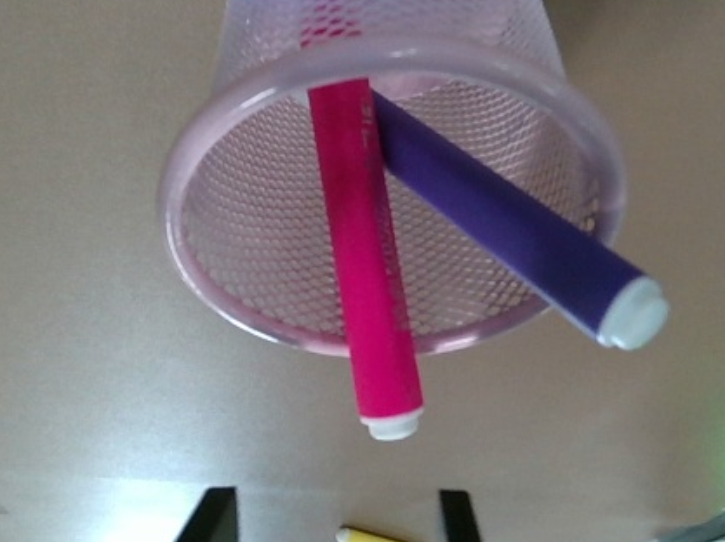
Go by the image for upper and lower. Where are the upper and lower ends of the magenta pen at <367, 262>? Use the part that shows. <339, 83> and <395, 439>
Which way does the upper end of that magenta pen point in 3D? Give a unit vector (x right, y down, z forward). [-0.15, -0.99, 0.07]
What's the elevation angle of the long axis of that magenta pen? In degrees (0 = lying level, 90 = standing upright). 56°
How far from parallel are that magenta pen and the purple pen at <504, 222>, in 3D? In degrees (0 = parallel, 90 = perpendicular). 51°
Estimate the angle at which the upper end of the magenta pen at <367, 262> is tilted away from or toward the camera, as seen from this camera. 5° away
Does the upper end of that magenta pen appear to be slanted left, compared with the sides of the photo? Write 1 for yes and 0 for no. 1
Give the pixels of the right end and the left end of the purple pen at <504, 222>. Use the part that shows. <655, 336> and <360, 114>
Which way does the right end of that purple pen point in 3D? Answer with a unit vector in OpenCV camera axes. [0.47, 0.51, -0.72]
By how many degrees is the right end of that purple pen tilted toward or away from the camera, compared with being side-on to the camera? 43° toward
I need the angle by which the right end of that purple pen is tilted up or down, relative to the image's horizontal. 37° down
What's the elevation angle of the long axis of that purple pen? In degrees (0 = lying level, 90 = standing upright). 58°
